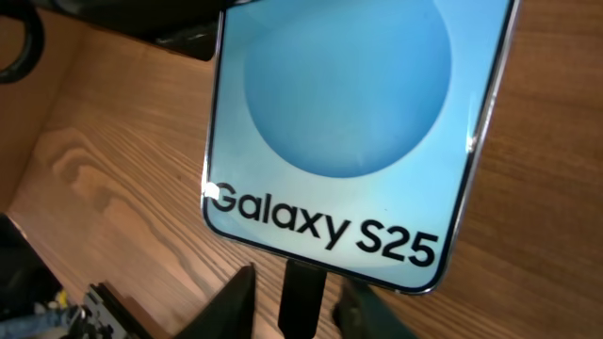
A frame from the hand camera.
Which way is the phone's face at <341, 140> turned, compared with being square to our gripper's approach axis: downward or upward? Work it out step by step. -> Normal (right, down, forward): (-0.29, 0.10, -0.95)
Fingers: (0.00, -0.42, 0.91)
Result: Upward
